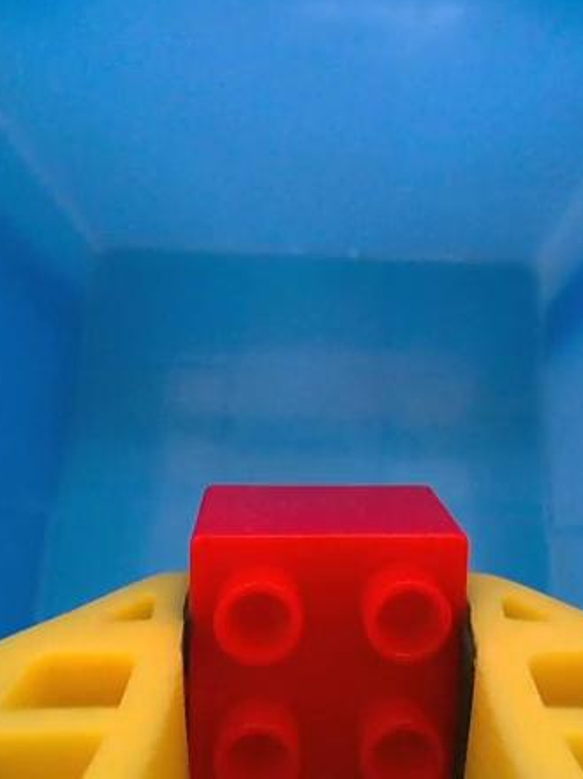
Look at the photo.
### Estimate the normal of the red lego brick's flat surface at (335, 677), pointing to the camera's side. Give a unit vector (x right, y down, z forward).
x=0.02, y=0.11, z=-0.99

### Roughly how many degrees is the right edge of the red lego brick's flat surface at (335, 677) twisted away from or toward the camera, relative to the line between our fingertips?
5 degrees away

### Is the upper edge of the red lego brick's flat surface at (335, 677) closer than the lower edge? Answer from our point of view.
Yes

